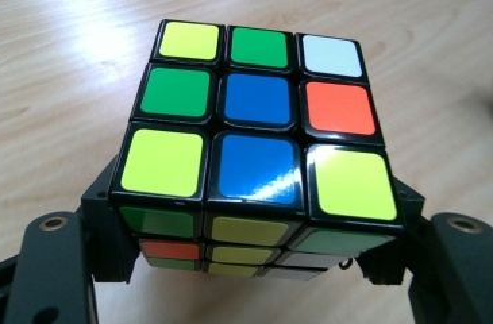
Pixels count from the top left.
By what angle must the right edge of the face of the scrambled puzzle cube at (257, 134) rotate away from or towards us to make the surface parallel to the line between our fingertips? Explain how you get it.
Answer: Normal (right, down, forward): (0.13, -0.51, -0.85)
Line between the fingertips: (0.99, 0.01, 0.13)
Result: Turn it towards us by 1 degree
